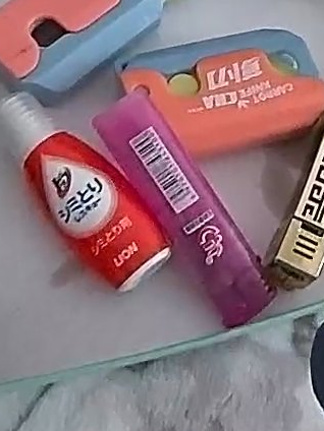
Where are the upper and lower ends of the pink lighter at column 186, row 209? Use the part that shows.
column 117, row 101 and column 253, row 317

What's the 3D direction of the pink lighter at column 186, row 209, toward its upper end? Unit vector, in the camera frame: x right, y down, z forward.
(-0.53, -0.83, -0.14)

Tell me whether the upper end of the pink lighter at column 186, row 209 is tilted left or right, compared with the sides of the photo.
Left

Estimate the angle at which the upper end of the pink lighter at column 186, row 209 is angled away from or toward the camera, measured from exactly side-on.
Toward the camera by 9 deg

